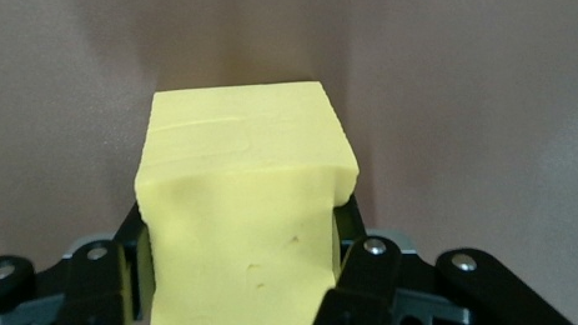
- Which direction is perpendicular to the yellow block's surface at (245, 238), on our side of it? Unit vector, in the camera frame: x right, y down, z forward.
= (0.16, 0.49, -0.86)
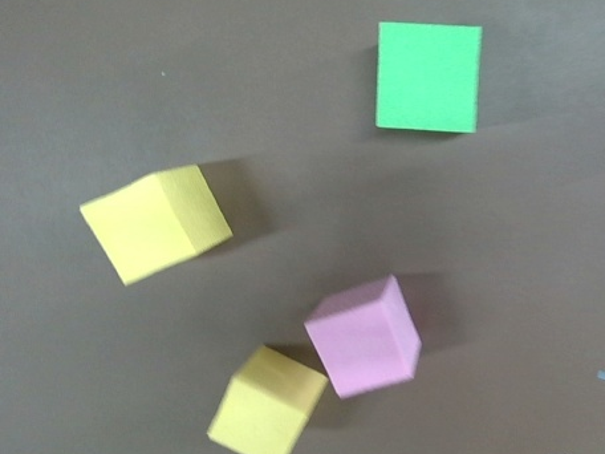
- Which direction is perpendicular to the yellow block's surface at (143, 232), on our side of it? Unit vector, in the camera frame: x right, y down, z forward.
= (-0.30, 0.25, -0.92)
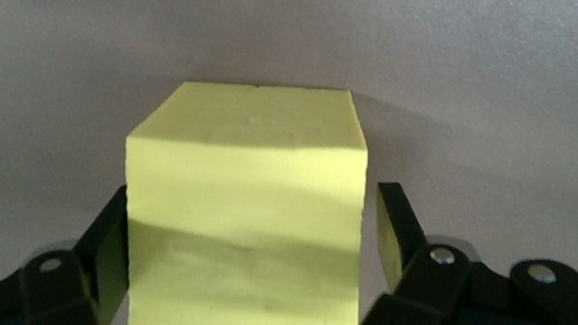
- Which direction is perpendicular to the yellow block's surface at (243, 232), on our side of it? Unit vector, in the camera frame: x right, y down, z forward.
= (-0.05, 0.34, -0.94)
